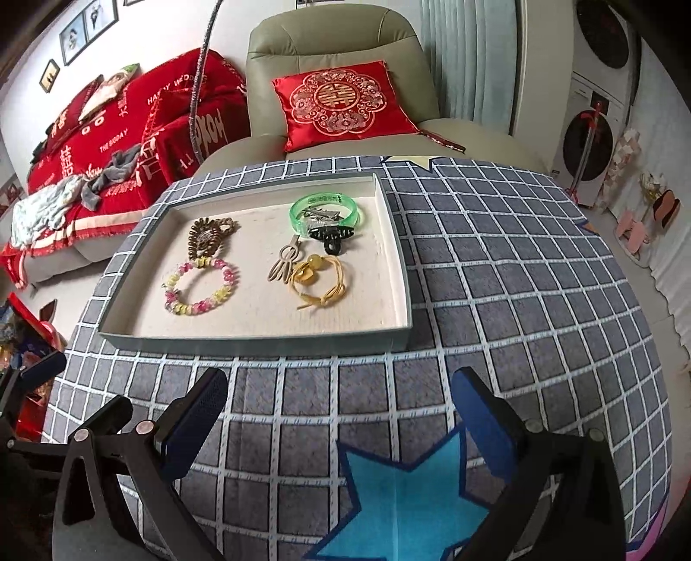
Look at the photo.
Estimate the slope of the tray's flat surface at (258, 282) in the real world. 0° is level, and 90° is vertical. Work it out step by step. Normal (right, down, forward): [-0.06, -0.64, -0.77]
Up: [-0.06, -0.64, -0.76]
Result: 0°
